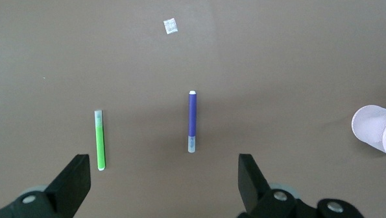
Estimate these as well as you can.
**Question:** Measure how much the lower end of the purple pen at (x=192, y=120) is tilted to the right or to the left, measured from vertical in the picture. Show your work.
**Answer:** Ends: lower (x=191, y=152); upper (x=193, y=90)
Result: 2 degrees left.

